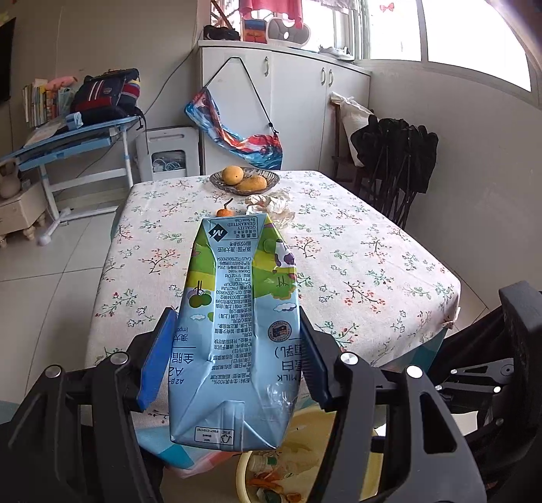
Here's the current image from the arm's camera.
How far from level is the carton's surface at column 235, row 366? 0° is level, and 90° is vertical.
15°.
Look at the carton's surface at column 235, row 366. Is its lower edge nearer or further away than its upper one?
Nearer.
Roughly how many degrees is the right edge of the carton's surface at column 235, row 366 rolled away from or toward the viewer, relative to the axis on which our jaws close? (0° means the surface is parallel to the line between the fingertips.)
8° toward.
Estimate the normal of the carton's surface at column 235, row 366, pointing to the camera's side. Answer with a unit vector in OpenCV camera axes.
(-0.01, -0.65, -0.76)
